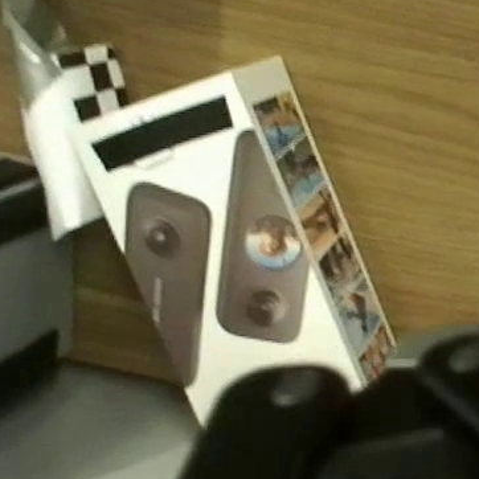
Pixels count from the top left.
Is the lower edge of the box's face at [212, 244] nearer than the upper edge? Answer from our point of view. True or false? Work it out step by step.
Normal (right, down, forward): [-0.45, 0.31, -0.84]
Result: False

